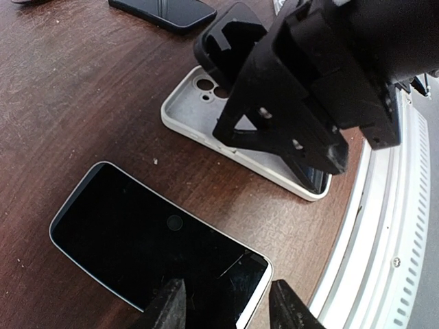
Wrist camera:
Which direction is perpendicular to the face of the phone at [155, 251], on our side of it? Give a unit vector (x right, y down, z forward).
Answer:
x=0.17, y=-0.42, z=-0.89
